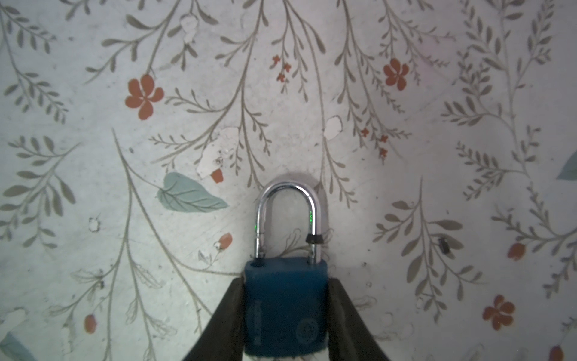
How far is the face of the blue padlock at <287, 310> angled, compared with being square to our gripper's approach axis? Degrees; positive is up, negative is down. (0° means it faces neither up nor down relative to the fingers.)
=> 30
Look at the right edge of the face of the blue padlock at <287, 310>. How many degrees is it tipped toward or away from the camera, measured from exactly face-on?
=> 4° away
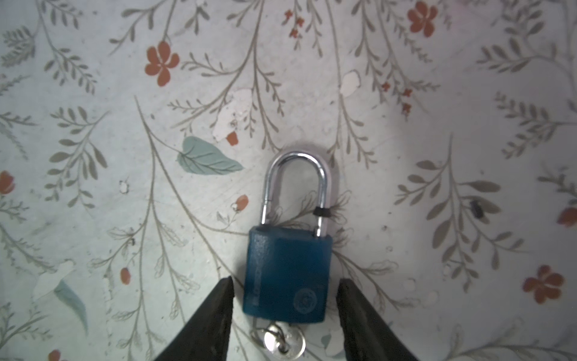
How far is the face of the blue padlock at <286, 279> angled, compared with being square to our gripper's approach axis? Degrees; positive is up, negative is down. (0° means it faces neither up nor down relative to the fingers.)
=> 24
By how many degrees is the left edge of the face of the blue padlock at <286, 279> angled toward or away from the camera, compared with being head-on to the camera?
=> 3° away
